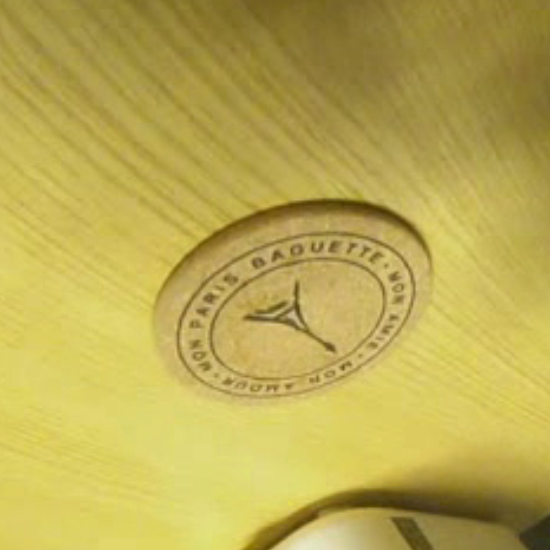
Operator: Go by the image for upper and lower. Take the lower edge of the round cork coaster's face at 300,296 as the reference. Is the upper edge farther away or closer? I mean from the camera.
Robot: Closer
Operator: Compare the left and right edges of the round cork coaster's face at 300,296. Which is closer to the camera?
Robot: Left
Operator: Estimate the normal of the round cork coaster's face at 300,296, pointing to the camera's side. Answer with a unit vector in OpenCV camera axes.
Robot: [0.31, 0.68, -0.67]
